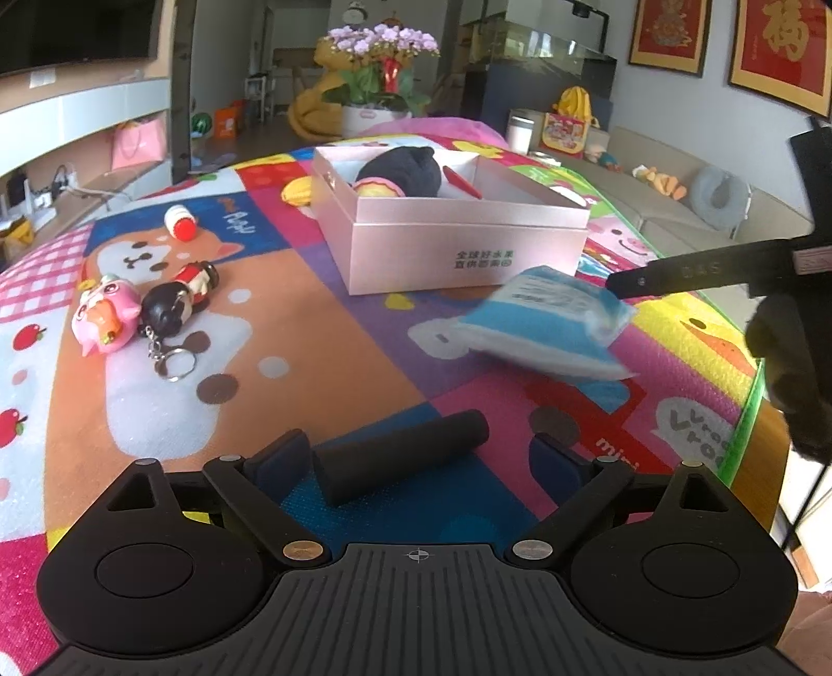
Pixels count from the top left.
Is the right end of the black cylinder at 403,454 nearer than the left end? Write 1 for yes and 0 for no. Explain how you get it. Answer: Ends: right 486,421; left 318,482
Axis, left to right (right, down, forward): x=0.83, y=-0.17, z=0.54
Result: 0
